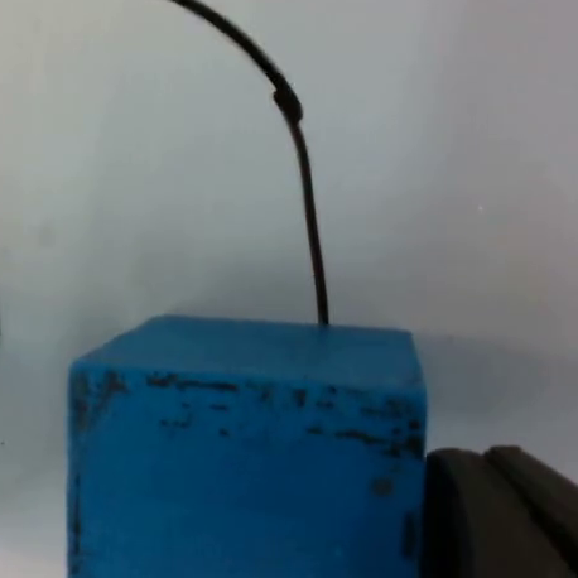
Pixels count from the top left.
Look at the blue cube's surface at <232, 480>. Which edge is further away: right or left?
left
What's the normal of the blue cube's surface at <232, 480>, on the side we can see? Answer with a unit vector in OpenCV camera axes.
(-0.11, 0.02, -0.99)
